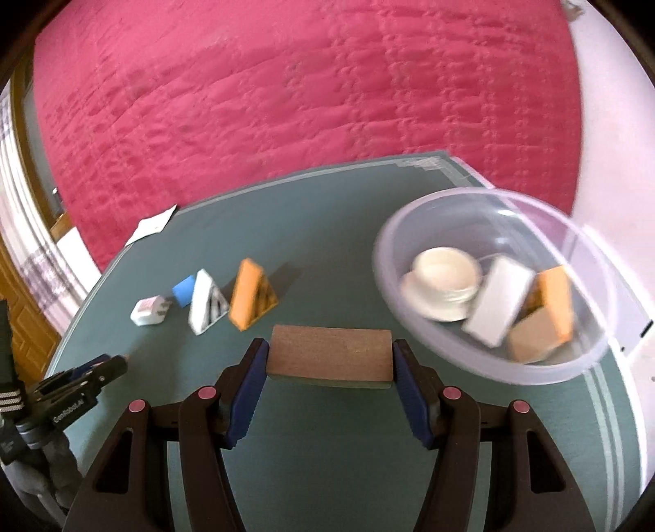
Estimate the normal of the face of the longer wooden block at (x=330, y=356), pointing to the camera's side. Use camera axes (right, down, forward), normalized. x=-0.08, y=-0.59, z=-0.81
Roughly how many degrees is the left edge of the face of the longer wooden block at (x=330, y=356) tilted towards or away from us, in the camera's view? away by 4 degrees
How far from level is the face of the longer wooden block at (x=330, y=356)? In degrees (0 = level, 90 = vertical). 16 degrees
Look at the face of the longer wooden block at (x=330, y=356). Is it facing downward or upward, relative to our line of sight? up
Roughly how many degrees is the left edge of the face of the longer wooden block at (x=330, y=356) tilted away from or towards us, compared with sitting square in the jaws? away by 4 degrees
